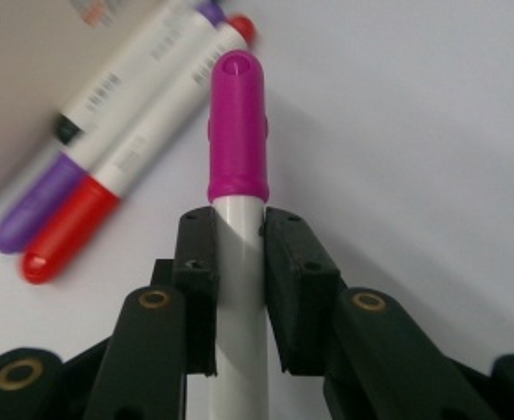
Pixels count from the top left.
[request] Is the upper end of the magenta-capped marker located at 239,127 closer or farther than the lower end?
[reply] Farther
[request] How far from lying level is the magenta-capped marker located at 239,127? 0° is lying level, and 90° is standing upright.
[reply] 2°
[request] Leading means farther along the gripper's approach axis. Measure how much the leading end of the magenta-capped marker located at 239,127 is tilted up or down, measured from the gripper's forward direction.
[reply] 61° up
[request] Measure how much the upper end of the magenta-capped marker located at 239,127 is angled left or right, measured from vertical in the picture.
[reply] 1° right
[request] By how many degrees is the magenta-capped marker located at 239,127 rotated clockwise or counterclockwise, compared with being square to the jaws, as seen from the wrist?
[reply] 3° clockwise
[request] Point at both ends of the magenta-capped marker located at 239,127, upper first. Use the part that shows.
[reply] 241,49 and 237,200
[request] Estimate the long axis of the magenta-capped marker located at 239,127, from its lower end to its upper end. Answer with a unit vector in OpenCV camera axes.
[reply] (0.01, -0.98, 0.22)
